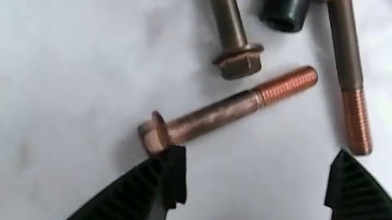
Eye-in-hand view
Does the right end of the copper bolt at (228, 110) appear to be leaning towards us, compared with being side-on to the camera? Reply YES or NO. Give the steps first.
Ends: right (316, 74); left (143, 145)
Axis, left to right (right, down, forward): x=0.91, y=-0.36, z=0.21
Result: NO
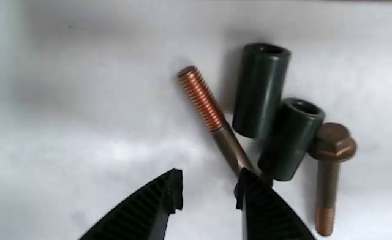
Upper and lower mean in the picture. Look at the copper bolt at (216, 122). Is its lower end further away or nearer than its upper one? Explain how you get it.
Ends: lower (246, 176); upper (185, 68)
Axis, upper to lower (right, down, forward): x=0.47, y=0.78, z=0.41
Result: further away
